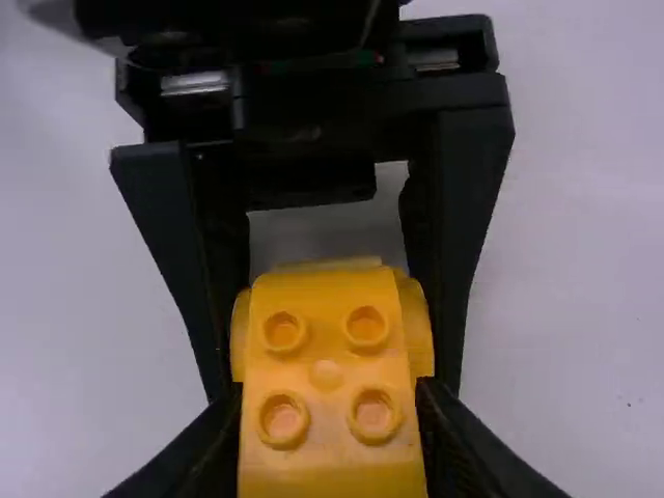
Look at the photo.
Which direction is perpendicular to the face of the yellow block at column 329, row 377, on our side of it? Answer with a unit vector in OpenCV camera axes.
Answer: x=-0.04, y=-0.47, z=-0.88
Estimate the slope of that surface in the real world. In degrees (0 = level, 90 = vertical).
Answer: 7 degrees
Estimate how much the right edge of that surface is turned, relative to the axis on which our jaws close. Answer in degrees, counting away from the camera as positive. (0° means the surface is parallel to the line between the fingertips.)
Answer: -1
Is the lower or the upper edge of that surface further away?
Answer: upper
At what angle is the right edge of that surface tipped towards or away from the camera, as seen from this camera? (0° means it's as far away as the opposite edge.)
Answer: 3 degrees towards
